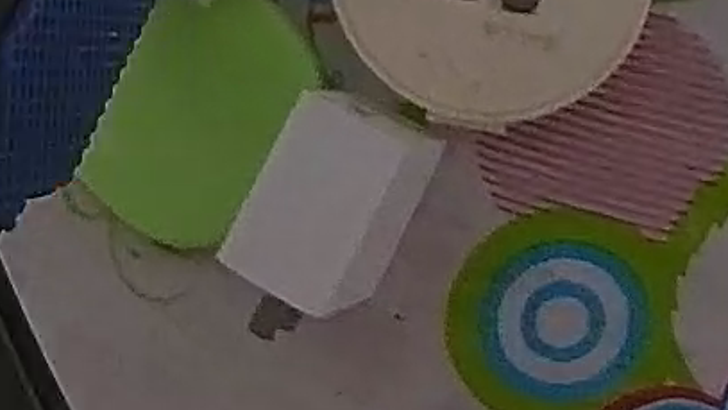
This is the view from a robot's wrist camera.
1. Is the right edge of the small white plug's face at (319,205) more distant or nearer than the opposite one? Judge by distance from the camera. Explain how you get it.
Normal (right, down, forward): [-0.32, 0.03, -0.95]
Result: nearer
